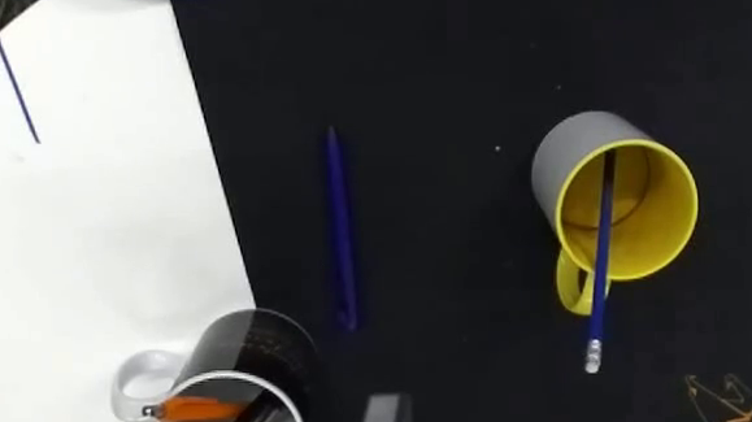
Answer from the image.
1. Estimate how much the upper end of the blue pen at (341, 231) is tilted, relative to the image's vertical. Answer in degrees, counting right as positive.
-5
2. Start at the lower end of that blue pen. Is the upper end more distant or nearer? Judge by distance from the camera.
nearer
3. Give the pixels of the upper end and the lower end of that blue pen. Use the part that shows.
(332, 127) and (350, 331)
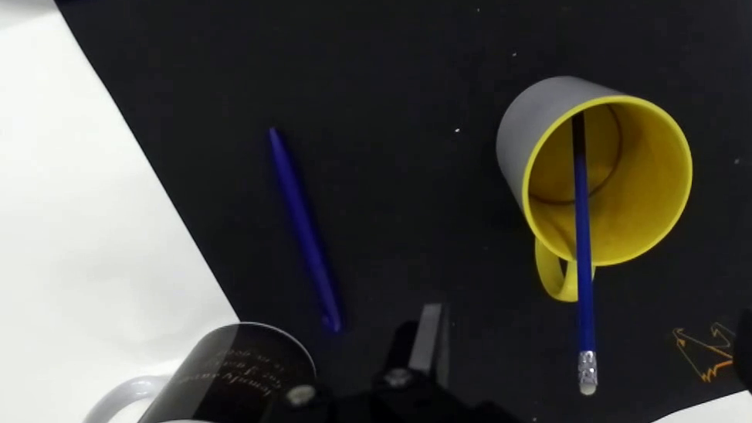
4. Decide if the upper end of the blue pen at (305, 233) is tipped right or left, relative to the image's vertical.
left
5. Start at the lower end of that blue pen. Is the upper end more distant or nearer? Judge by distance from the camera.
nearer
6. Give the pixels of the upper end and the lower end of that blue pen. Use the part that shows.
(270, 128) and (339, 332)
